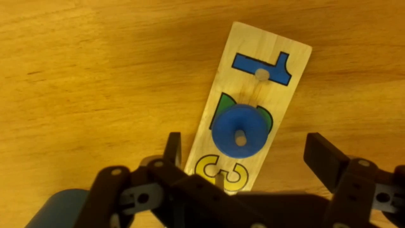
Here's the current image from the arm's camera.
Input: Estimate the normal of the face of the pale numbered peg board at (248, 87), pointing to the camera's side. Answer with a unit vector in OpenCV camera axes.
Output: x=-0.10, y=0.30, z=-0.95
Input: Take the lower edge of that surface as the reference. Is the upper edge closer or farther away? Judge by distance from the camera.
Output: Closer.
